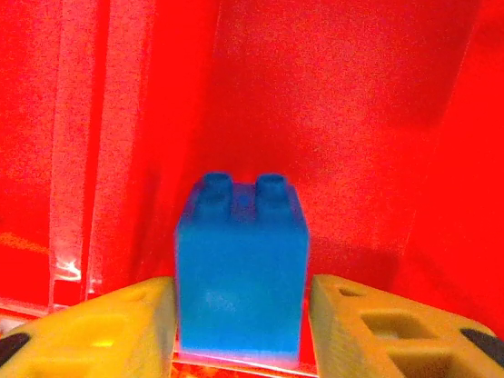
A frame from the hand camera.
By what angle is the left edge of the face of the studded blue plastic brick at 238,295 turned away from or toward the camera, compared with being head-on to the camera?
Away from the camera by 3 deg
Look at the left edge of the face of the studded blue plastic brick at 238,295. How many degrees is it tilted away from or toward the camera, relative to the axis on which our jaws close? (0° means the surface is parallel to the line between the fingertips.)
Away from the camera by 2 deg
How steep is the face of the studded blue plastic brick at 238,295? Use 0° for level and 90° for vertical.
3 deg
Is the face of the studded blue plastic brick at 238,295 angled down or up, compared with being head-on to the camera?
Down
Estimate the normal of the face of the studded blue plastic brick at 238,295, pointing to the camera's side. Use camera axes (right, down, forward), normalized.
[-0.01, 0.34, -0.94]
